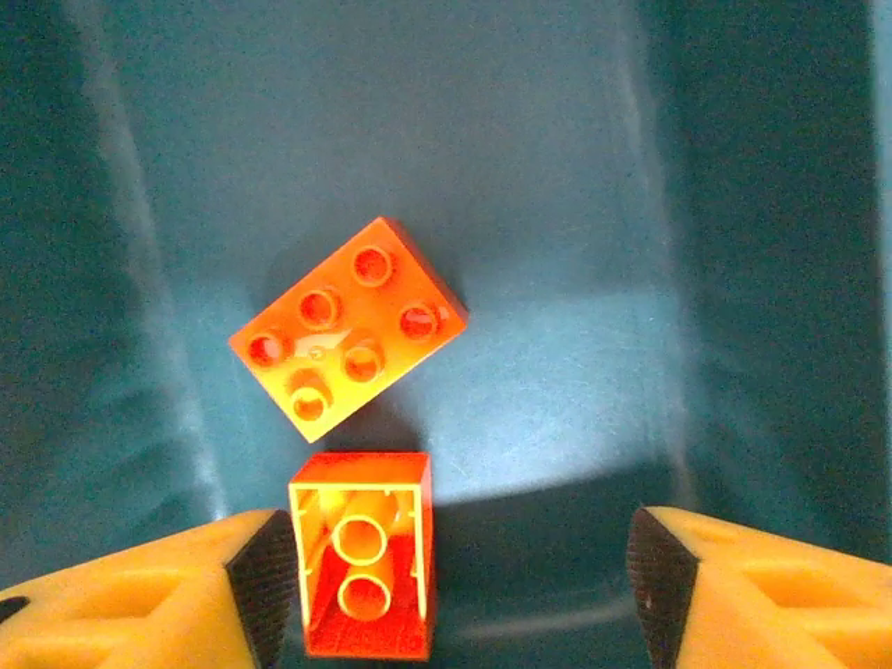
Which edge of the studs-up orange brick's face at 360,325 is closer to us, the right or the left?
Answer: the right edge
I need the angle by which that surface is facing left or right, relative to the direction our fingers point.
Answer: left by 5°
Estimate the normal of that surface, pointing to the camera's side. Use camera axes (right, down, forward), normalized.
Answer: x=-0.10, y=0.18, z=-0.98
